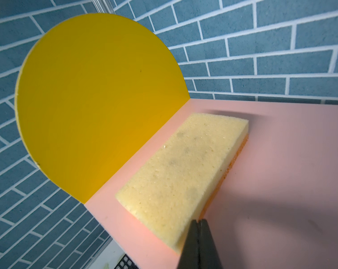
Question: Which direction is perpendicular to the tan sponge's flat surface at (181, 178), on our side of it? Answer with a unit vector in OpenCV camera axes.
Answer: (-0.37, -0.75, -0.55)

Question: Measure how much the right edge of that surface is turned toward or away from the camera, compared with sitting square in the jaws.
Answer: 15° toward the camera

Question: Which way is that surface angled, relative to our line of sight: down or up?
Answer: Up

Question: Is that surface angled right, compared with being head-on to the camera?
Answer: No

